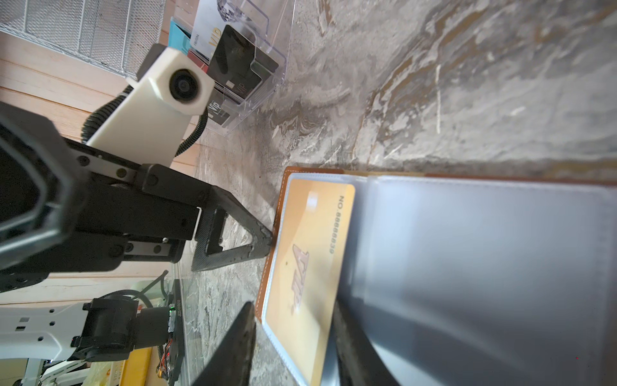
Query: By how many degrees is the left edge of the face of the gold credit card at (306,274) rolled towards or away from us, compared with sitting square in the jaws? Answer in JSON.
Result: {"direction": "away", "degrees": 55}
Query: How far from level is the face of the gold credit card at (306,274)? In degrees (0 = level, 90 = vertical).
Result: 1°
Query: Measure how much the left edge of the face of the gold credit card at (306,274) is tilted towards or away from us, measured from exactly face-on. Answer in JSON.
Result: {"direction": "away", "degrees": 51}
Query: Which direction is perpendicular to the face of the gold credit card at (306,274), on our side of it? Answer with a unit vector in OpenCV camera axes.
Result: [-0.78, -0.15, -0.61]
